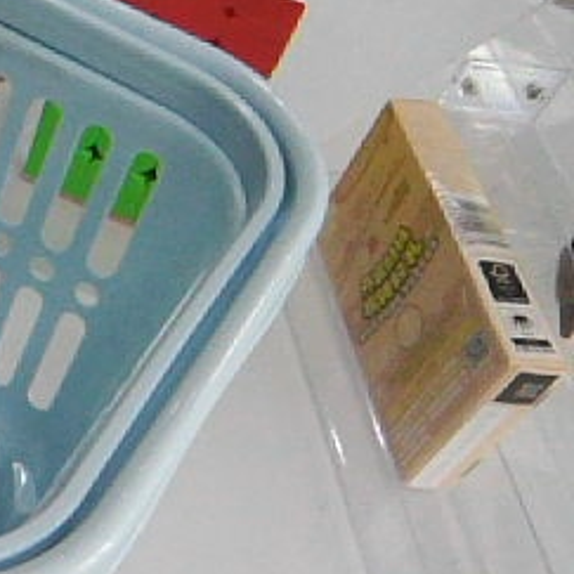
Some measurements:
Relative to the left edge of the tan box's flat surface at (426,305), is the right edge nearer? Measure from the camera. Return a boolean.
true
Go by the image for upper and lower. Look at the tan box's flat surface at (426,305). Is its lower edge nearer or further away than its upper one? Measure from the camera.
nearer
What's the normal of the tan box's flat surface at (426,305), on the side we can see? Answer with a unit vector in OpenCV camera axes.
(-0.89, -0.09, -0.45)
